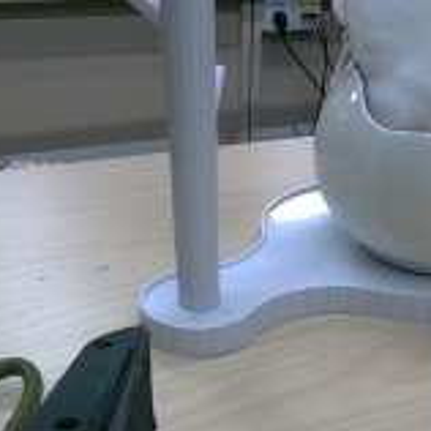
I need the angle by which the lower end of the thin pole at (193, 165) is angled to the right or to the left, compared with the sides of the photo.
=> right by 2°
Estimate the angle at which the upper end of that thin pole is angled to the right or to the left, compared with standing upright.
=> 0°
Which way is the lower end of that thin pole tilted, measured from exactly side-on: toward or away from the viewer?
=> away
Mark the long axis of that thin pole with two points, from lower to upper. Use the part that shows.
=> (198, 309) and (186, 1)
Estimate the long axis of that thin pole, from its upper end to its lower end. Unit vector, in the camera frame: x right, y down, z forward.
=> x=0.01, y=0.92, z=0.39
